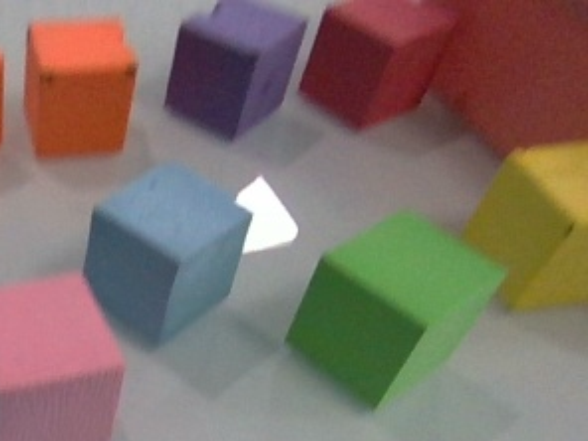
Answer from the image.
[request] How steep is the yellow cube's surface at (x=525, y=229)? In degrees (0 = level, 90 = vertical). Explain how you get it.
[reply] Normal (right, down, forward): x=-0.81, y=0.15, z=-0.56
Up: x=0.26, y=-0.78, z=-0.57
Result: 90 deg
